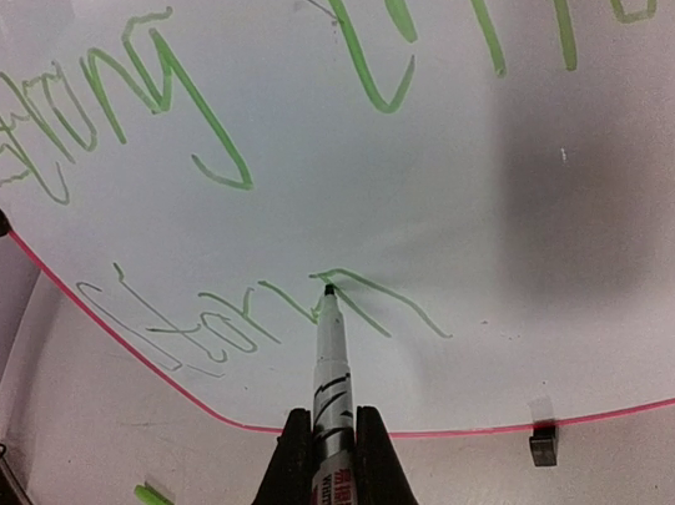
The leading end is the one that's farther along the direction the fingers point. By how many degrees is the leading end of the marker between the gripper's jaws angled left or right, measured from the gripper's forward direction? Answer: Left by 1 deg.
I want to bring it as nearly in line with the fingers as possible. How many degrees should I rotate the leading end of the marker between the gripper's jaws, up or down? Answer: Turn it up by 9 deg.
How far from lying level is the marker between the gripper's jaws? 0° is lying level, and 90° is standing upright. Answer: 37 deg.
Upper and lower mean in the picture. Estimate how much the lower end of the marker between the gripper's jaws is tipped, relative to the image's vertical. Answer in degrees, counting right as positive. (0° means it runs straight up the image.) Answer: 2
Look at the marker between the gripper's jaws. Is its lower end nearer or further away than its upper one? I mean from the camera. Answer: Nearer.
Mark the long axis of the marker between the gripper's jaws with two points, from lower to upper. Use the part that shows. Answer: (336, 504) and (330, 284)
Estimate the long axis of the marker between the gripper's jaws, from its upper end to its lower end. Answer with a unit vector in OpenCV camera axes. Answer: (0.03, 0.40, -0.92)
